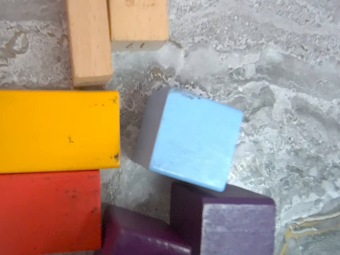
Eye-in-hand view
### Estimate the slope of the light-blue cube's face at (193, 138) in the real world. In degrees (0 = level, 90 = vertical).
1 degree.

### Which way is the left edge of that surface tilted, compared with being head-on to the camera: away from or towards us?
Towards.

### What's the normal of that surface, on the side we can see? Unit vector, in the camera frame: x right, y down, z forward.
x=0.35, y=0.00, z=-0.94

